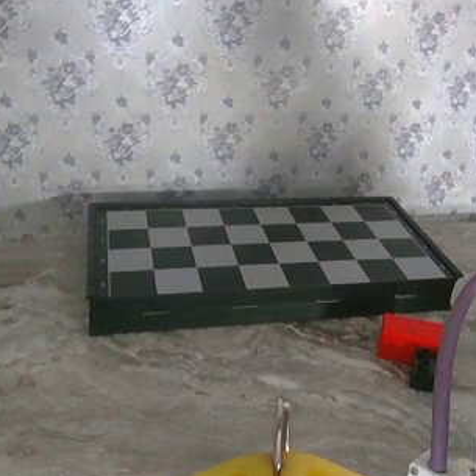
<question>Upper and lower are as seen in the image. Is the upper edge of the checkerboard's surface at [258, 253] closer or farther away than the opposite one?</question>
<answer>Farther away.</answer>
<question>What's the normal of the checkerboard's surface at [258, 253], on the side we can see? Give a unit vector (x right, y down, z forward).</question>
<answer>x=0.06, y=-0.87, z=-0.49</answer>
